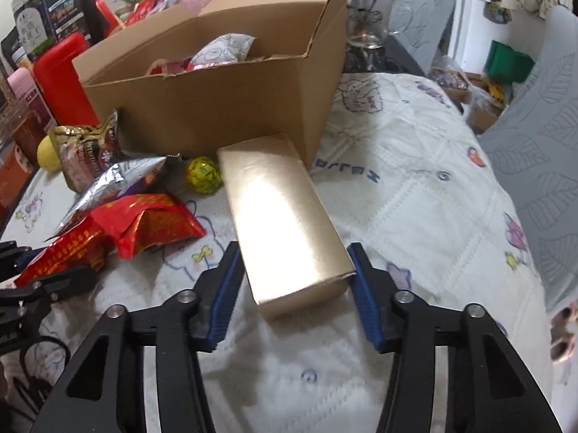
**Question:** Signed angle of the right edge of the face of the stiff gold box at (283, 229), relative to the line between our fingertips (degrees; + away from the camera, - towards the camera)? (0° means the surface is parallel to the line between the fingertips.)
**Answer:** -5

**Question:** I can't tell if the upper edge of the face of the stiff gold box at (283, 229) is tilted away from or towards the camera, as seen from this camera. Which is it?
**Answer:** away from the camera

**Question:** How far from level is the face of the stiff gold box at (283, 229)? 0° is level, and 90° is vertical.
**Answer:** 1 deg

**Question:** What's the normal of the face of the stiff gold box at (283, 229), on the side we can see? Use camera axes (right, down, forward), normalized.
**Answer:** (-0.10, -0.55, -0.83)

